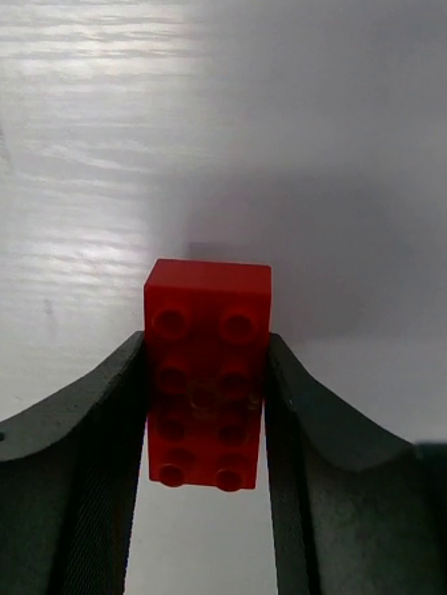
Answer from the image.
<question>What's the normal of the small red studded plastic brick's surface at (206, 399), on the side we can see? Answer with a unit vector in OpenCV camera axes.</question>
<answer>[-0.07, 0.39, -0.92]</answer>
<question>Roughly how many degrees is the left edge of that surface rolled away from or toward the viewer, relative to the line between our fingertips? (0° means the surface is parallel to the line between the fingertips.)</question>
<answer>Away from the viewer by 3°</answer>
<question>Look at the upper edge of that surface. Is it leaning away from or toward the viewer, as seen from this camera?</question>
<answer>Toward the viewer</answer>
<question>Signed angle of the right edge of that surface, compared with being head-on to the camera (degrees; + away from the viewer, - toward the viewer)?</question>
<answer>-7</answer>
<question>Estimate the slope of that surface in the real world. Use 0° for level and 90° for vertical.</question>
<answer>2°</answer>
